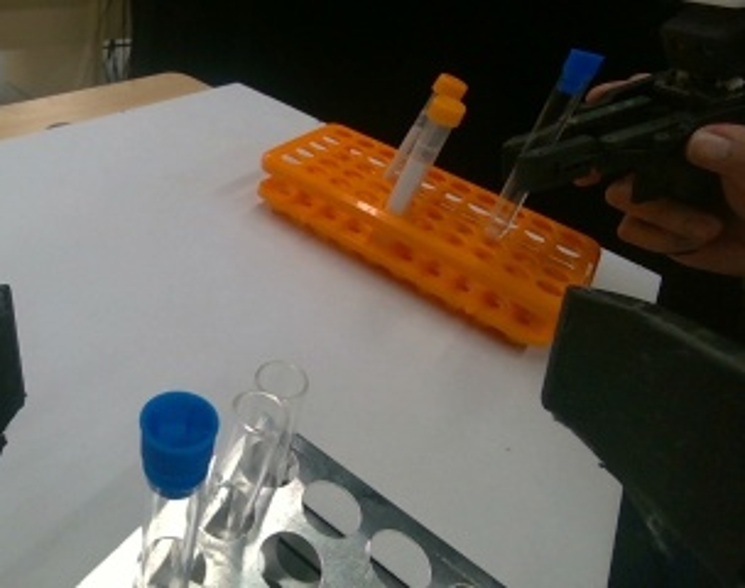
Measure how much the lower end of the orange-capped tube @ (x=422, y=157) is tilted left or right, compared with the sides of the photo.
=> 28° left
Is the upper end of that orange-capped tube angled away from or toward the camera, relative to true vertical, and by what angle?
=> 1° toward the camera
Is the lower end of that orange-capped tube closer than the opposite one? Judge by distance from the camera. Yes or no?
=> No
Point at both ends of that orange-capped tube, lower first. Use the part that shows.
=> (x=393, y=211) and (x=452, y=99)
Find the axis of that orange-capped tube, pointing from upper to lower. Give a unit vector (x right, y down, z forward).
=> x=-0.39, y=0.71, z=0.58
